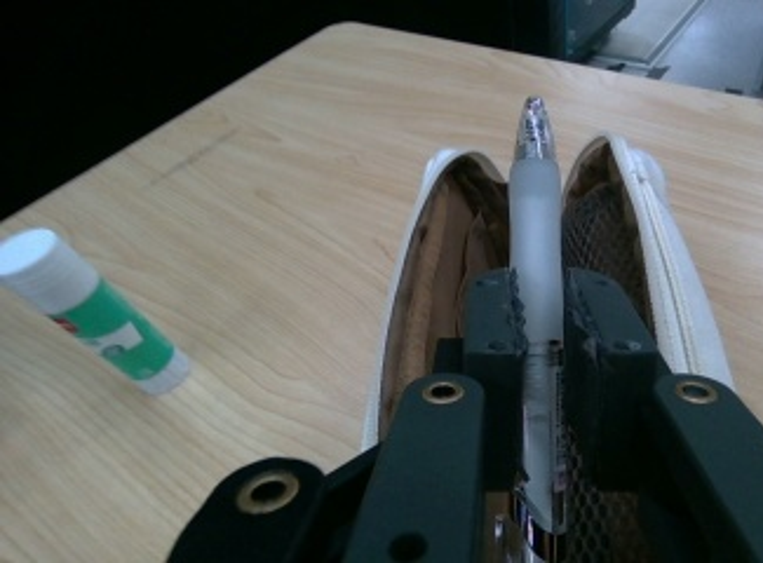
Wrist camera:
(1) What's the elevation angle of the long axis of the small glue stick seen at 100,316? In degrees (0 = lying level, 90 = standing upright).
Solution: 88 deg.
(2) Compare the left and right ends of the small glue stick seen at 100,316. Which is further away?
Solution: Right.
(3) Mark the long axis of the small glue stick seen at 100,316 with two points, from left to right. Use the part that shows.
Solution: 13,237 and 174,386
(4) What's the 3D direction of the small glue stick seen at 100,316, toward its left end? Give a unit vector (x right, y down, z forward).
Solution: (-0.25, -0.67, -0.70)
